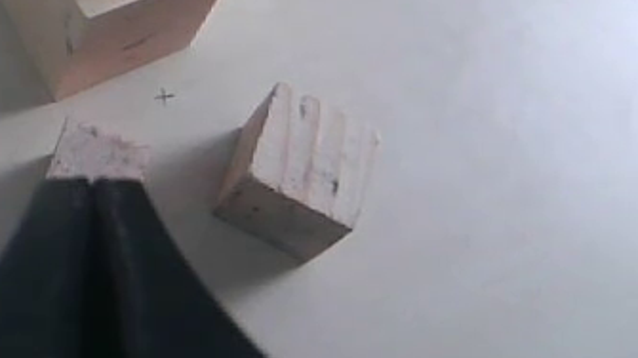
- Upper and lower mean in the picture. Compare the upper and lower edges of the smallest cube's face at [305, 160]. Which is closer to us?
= The lower edge
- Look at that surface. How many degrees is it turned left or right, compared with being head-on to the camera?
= Right by 25 deg
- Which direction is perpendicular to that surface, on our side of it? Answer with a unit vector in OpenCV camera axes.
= [0.41, -0.37, -0.84]
